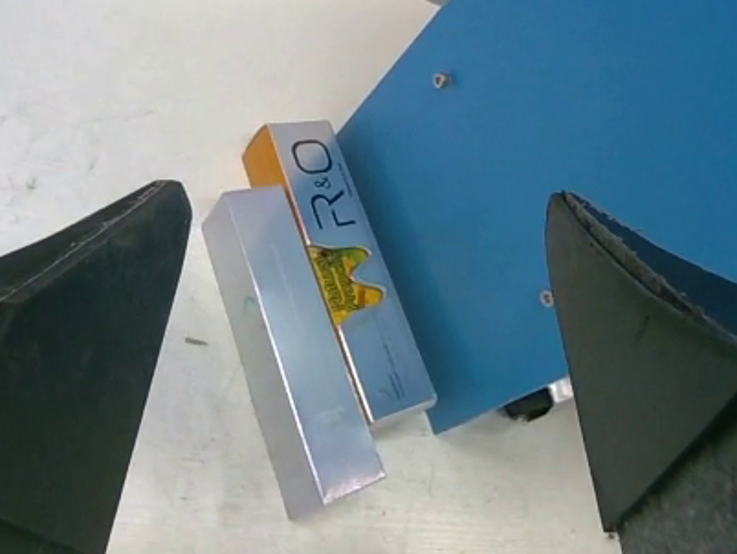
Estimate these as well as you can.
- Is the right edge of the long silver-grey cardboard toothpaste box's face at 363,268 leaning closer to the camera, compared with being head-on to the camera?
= No
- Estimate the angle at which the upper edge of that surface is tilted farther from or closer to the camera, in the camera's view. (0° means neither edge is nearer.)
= Farther by 26°
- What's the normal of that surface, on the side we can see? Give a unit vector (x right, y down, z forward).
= (0.47, -0.37, -0.80)
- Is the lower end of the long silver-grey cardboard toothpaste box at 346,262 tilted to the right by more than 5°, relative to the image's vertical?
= Yes
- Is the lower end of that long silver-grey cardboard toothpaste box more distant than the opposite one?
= No
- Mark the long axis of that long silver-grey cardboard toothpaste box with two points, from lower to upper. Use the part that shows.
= 411,415 and 286,117
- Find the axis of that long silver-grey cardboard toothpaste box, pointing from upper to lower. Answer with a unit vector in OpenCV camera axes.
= (0.39, 0.90, -0.20)
